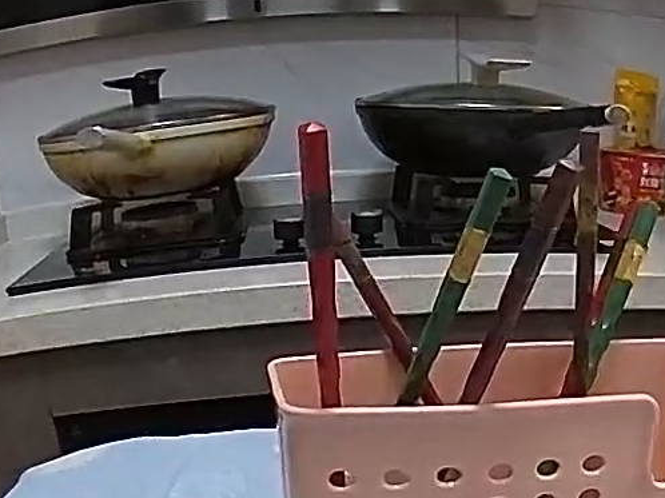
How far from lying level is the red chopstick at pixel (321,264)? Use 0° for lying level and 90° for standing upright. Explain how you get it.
Ends: lower (331,407); upper (312,122)
Axis, upper to lower (right, down, forward): [0.05, 0.88, 0.47]
Up: [-0.04, -0.98, -0.19]
Result: 73 degrees
